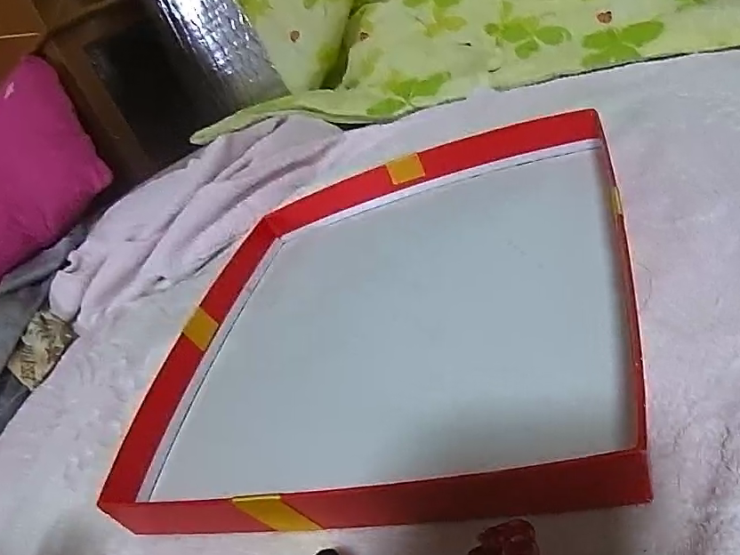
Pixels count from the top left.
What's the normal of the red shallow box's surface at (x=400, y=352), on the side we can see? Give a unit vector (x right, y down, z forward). (-0.46, -0.75, -0.48)
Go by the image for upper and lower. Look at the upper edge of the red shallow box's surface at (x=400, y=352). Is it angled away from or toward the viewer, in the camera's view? Away
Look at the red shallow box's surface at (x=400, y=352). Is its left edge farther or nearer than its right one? Farther
